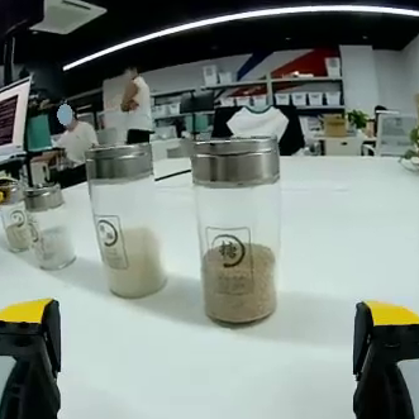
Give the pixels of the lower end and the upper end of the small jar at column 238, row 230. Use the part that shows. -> column 239, row 323 and column 235, row 138
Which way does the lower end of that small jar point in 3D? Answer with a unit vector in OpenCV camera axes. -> x=0.06, y=0.95, z=0.31
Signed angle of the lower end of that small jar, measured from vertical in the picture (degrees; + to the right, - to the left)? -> 2
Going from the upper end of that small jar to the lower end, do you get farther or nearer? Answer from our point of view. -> farther
